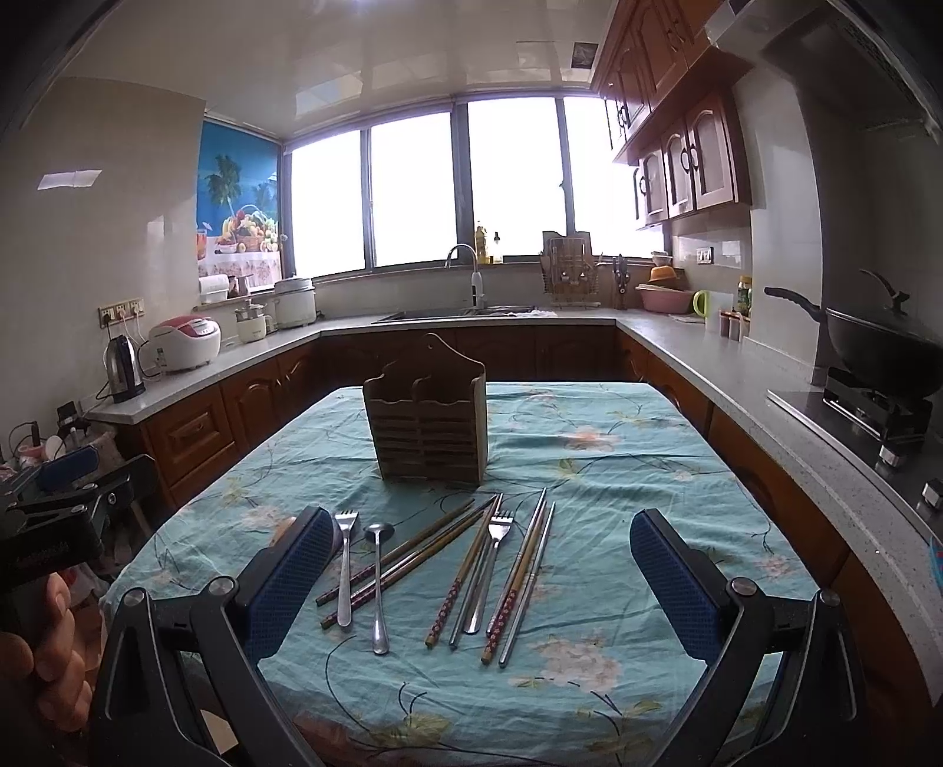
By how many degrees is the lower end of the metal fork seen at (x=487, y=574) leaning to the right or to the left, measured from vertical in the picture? 14 degrees to the left
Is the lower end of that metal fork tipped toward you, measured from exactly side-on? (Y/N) Y
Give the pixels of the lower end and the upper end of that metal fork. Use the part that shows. (x=472, y=634) and (x=501, y=514)
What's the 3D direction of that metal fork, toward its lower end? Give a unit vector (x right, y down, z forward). [-0.21, 0.32, -0.93]
